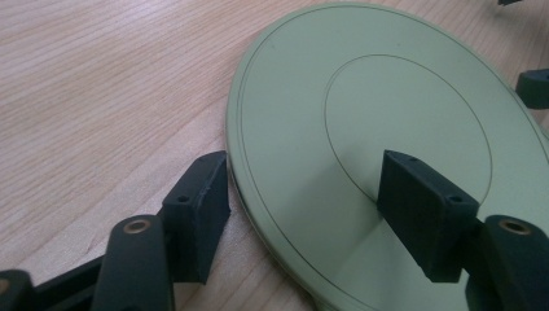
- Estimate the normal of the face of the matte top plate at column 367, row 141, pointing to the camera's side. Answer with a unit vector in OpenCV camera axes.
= (0.21, -0.38, -0.90)
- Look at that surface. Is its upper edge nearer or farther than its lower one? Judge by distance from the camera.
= farther
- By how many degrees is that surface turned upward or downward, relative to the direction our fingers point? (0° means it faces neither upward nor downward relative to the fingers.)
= up by 41°
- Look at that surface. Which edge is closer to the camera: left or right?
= left
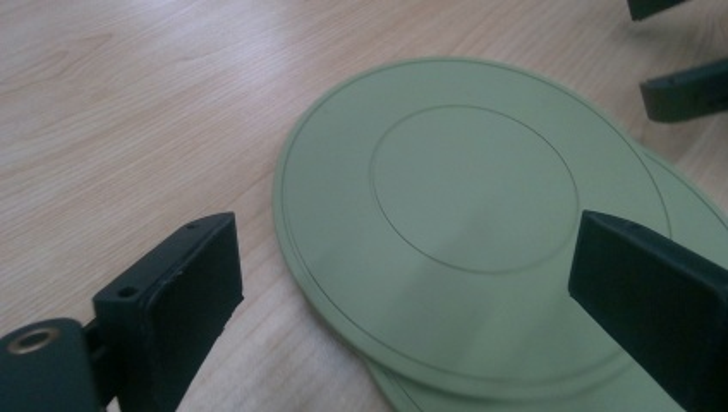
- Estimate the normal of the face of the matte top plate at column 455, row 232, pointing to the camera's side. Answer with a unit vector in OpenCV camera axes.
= (0.03, -0.54, -0.84)
